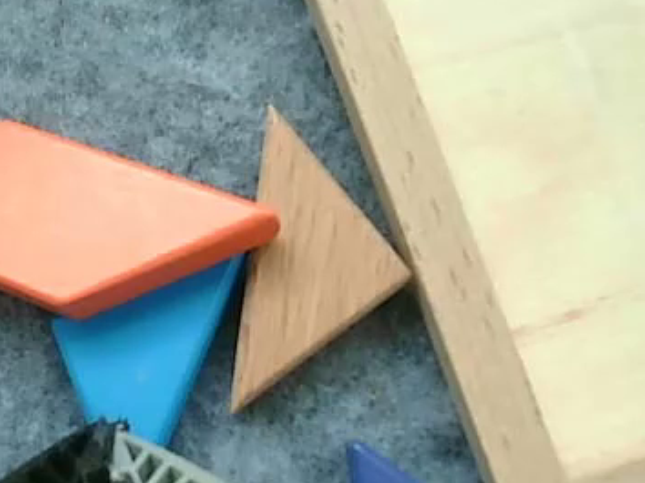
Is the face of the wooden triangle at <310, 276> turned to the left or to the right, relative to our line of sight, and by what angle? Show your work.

Normal (right, down, forward): x=0.00, y=-0.18, z=-0.98
Result: To the left by 1°

